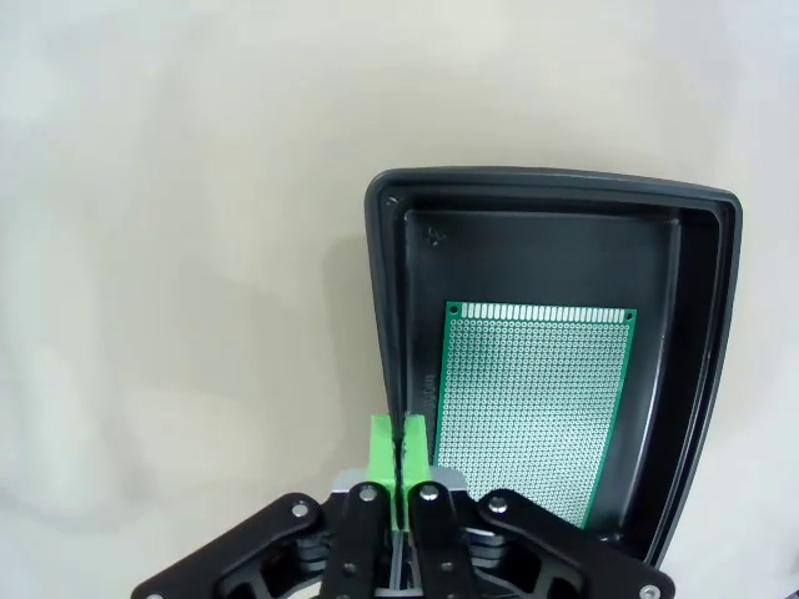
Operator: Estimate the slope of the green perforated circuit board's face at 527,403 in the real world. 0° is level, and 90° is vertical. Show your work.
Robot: Normal (right, down, forward): [0.01, 0.25, -0.97]
Up: [0.01, 0.23, -0.97]
Result: 1 deg.
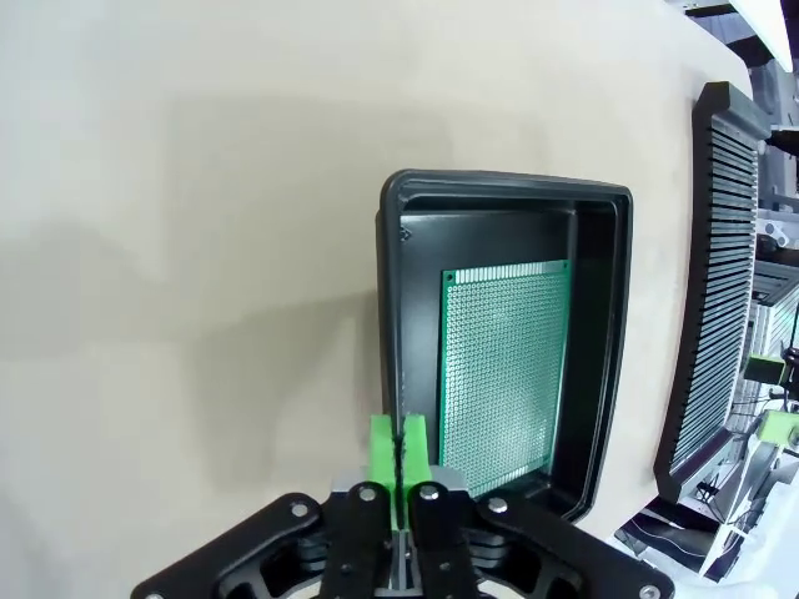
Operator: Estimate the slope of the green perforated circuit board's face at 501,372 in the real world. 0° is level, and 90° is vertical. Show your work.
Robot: Normal (right, down, forward): [0.45, 0.21, -0.87]
Up: [0.49, 0.19, -0.85]
Result: 3 deg.
